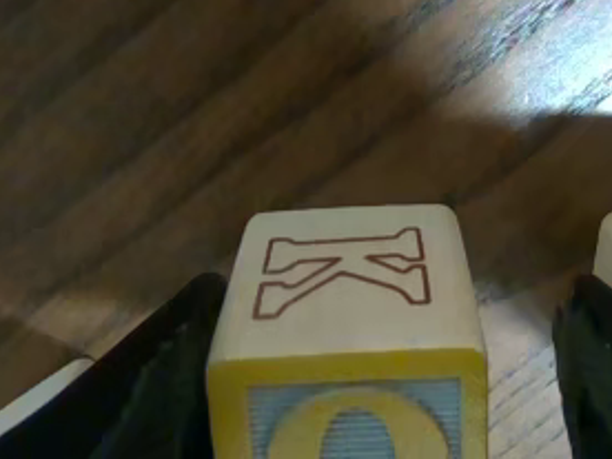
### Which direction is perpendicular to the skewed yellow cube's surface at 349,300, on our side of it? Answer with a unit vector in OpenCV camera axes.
[-0.09, -0.86, -0.50]

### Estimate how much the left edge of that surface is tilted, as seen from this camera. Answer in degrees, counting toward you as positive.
-6

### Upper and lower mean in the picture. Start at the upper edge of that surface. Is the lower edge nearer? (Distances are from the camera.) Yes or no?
Yes

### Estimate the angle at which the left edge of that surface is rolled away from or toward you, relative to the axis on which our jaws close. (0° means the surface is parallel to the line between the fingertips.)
Away by 3°

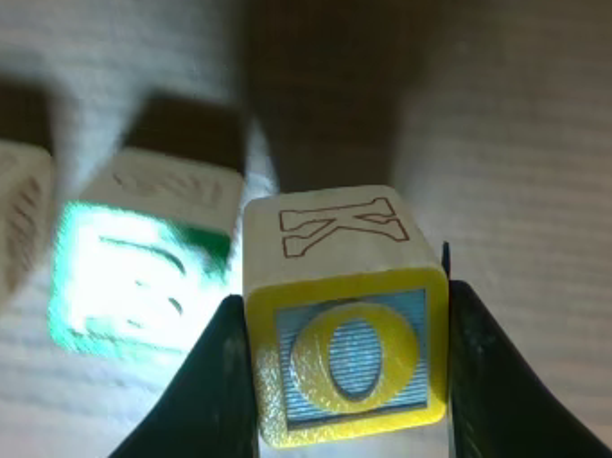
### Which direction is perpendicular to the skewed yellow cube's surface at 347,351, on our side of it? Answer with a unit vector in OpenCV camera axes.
[0.06, 0.40, -0.92]

